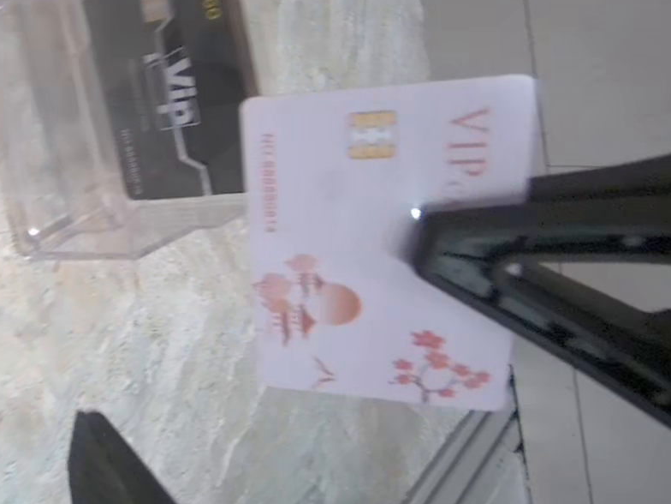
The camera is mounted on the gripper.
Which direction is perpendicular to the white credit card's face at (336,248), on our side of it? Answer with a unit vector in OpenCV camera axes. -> x=0.15, y=0.42, z=-0.90
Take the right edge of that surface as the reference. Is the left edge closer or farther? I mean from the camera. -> closer
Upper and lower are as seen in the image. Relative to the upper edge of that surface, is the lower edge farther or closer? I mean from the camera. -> farther
